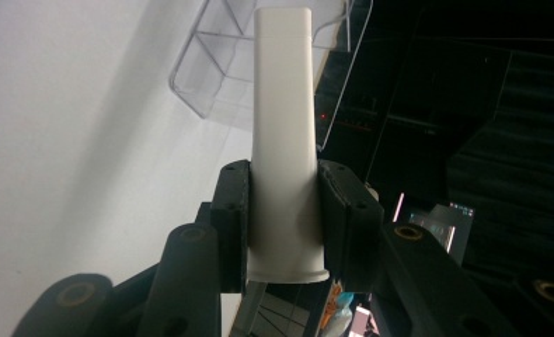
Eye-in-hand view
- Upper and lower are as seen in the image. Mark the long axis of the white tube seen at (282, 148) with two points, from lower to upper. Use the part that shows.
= (283, 283) and (281, 7)
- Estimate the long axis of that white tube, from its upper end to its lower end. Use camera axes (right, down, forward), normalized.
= [0.00, 0.98, -0.18]
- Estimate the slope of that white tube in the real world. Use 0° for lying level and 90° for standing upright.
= 19 deg.
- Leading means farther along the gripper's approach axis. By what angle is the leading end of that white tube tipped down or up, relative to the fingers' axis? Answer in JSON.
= {"direction": "up", "degrees": 62}
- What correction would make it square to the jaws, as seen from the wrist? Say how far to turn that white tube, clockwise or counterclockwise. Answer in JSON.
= {"turn": "none", "degrees": 0}
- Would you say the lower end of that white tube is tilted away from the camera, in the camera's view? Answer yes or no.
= No.
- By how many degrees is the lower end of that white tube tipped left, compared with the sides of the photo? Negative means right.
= 0
